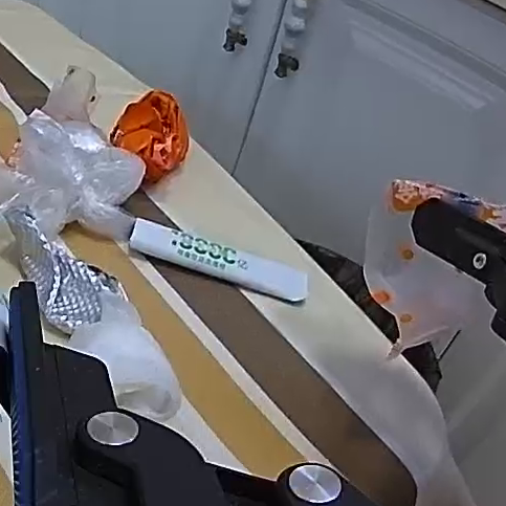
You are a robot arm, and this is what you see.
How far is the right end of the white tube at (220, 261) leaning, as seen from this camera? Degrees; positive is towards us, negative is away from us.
-11
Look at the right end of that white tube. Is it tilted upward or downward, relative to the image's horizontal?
down
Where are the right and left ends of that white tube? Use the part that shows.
(308, 289) and (131, 232)
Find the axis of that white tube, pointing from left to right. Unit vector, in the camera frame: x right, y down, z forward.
[0.93, 0.31, 0.22]
